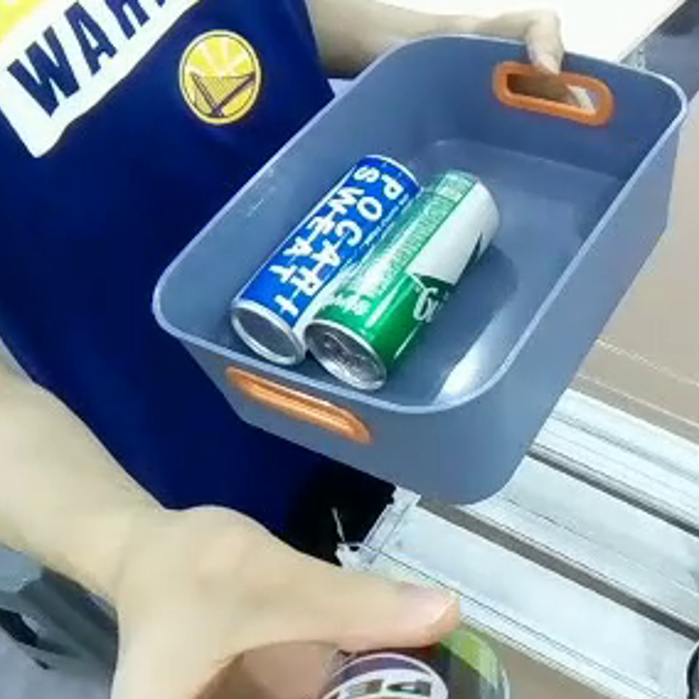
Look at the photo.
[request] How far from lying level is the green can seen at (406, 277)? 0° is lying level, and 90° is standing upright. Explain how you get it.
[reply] Ends: lower (335, 376); upper (479, 180)
Axis, upper to lower (right, down, forward): x=-0.53, y=0.75, z=-0.40
Up: x=-0.23, y=-0.59, z=-0.77
Result: 1 deg
